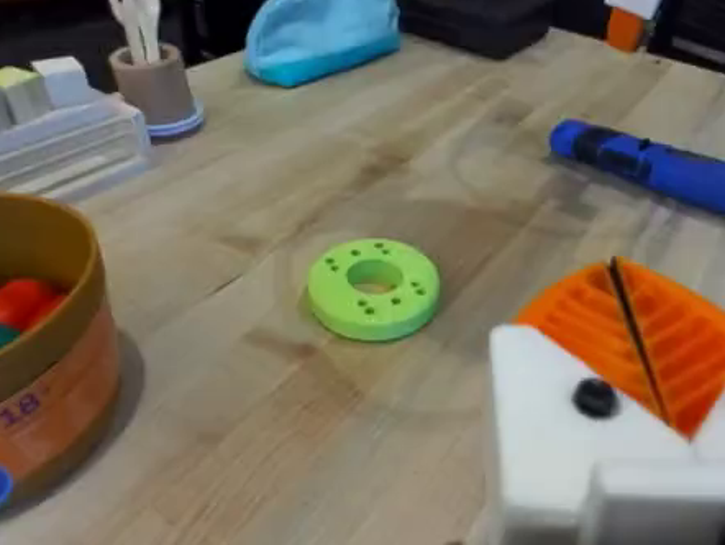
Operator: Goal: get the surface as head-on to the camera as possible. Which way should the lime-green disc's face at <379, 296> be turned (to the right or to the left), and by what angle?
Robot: turn it 1 degree to the left
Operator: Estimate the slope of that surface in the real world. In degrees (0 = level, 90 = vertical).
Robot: 2 degrees
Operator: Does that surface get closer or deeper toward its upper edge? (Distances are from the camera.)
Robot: deeper
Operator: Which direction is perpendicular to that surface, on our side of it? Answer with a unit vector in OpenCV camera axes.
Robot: x=0.00, y=-0.74, z=-0.67
